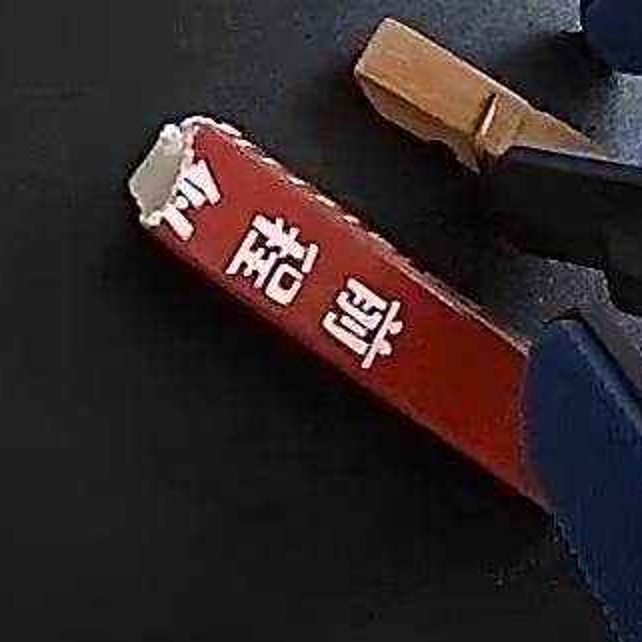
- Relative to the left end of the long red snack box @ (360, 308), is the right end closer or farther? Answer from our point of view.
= farther
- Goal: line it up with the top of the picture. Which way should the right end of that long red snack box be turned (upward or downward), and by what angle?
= turn it upward by 36 degrees
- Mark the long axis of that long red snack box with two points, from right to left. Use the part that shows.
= (572, 463) and (147, 150)
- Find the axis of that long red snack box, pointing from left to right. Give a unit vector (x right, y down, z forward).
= [0.79, 0.58, 0.20]
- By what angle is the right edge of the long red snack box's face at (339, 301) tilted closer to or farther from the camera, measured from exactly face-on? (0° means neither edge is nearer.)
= farther from the camera by 22 degrees
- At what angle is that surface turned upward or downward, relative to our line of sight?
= upward by 12 degrees
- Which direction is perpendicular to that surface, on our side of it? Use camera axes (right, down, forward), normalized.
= [0.36, -0.18, -0.91]
